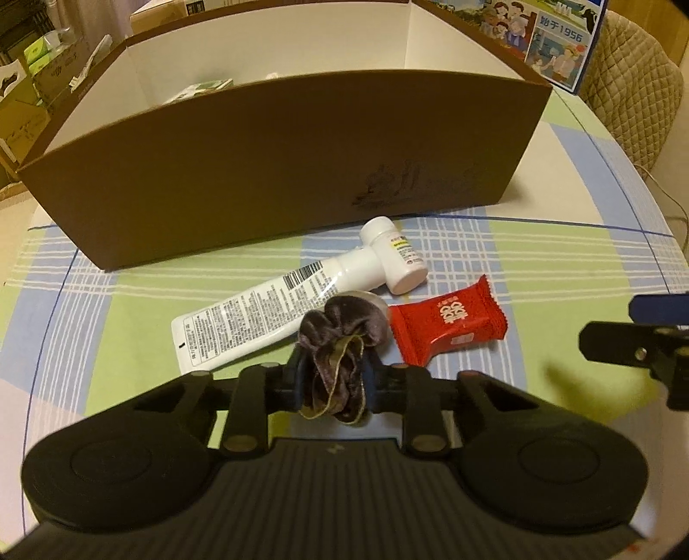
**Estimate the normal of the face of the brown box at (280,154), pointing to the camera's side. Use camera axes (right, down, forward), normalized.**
(0.21, 0.86, -0.47)

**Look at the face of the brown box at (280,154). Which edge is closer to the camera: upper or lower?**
The upper edge.

